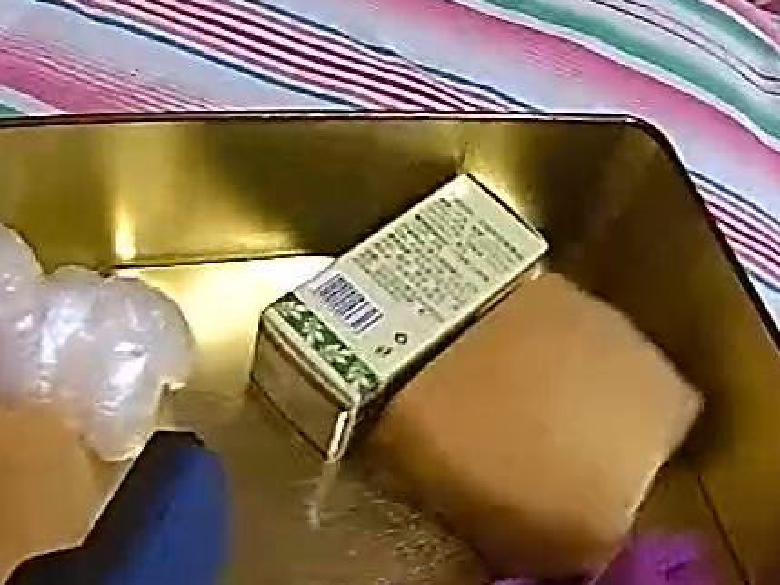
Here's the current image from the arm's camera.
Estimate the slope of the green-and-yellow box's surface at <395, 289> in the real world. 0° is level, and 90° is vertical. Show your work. Normal (right, down, forward): x=0.20, y=-0.55, z=-0.81
Up: x=0.25, y=-0.58, z=-0.77
Result: 4°
